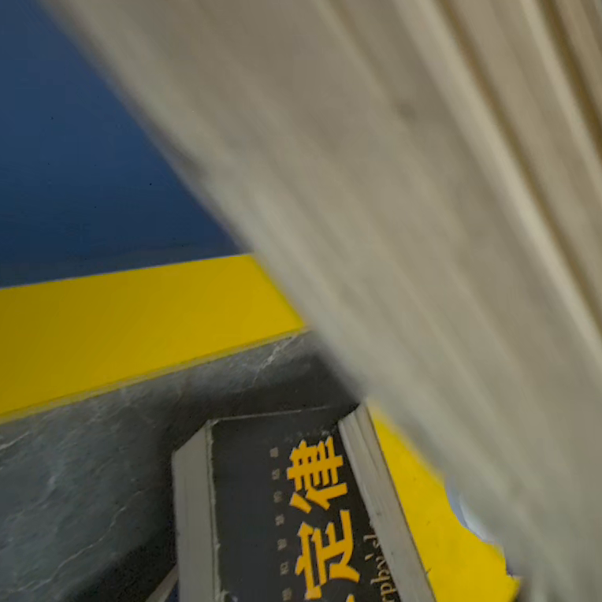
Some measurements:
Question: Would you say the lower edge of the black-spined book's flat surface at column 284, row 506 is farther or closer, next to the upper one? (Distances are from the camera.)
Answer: Closer.

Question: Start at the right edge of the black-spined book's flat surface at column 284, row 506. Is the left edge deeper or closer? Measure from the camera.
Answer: Closer.

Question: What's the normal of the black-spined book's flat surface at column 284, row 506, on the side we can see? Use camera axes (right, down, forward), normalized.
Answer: x=0.59, y=-0.42, z=-0.69

